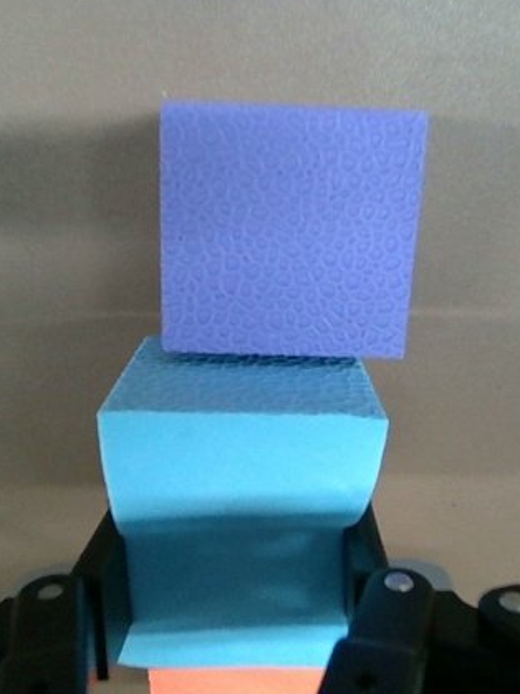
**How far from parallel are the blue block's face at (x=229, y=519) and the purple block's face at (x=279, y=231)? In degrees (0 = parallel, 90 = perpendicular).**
5 degrees

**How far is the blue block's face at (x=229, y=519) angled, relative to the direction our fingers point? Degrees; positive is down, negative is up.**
13

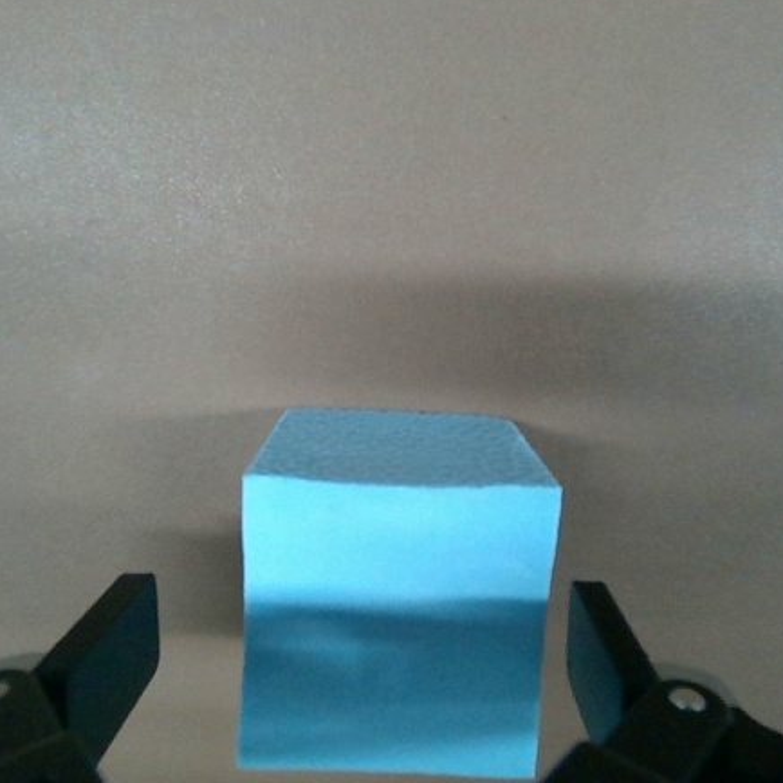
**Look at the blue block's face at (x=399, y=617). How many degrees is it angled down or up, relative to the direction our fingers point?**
2 degrees down

